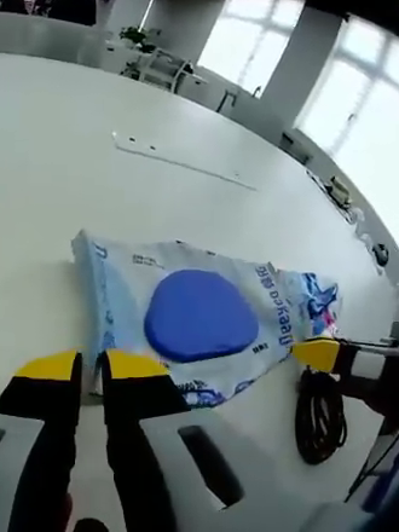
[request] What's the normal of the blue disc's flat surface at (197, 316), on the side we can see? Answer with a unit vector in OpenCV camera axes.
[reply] [0.57, -0.54, -0.61]
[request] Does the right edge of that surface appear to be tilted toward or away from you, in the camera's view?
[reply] away
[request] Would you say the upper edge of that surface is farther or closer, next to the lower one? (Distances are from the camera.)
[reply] farther
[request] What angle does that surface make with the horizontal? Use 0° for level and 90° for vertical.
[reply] 2 degrees
